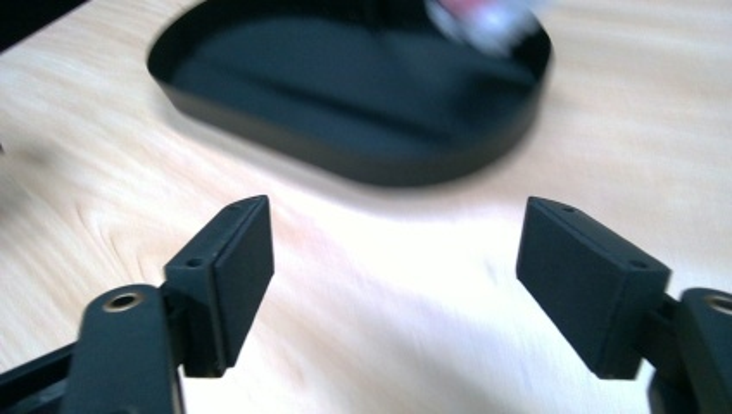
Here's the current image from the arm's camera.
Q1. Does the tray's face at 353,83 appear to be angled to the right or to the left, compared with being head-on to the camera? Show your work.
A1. Normal (right, down, forward): x=-0.19, y=-0.56, z=-0.81
Result: left

